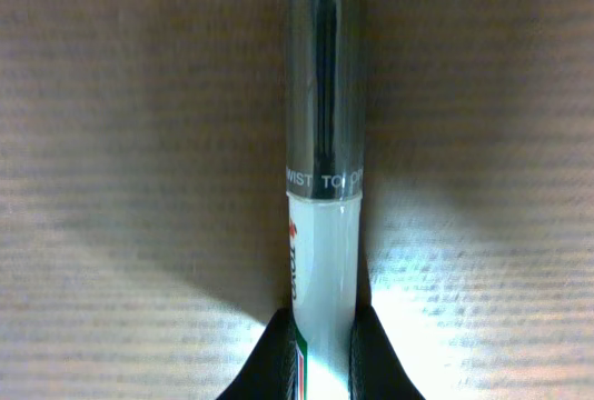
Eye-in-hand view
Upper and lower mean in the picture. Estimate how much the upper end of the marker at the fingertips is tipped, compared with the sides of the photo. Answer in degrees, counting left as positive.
-1

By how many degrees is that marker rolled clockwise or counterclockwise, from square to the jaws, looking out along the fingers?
0°

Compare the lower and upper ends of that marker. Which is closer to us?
Upper

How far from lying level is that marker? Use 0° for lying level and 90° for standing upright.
6°

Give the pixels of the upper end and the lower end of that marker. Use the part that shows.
(326, 0) and (320, 399)

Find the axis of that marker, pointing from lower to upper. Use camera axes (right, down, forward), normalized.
(-0.01, -0.96, -0.28)

